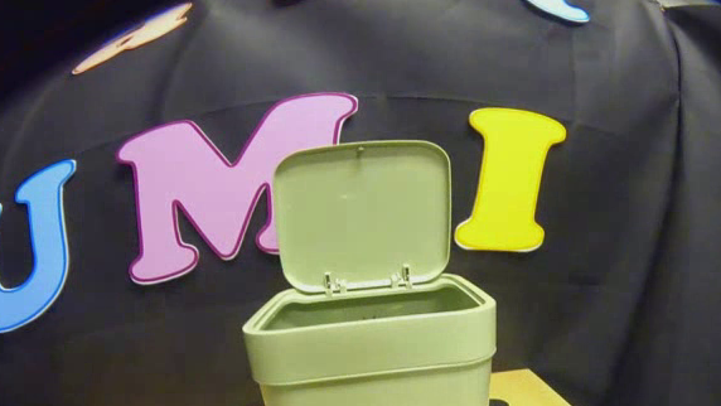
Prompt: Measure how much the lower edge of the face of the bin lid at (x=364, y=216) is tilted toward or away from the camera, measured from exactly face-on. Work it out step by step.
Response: Normal (right, down, forward): x=0.04, y=-0.08, z=-1.00
Result: 2 degrees toward

